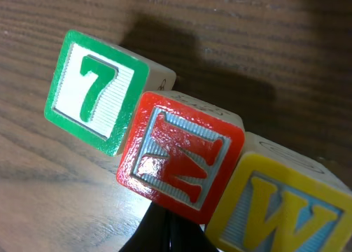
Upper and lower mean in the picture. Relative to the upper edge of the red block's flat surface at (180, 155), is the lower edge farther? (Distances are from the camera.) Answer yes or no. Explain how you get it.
Normal (right, down, forward): x=-0.21, y=0.13, z=-0.97
Result: Yes.
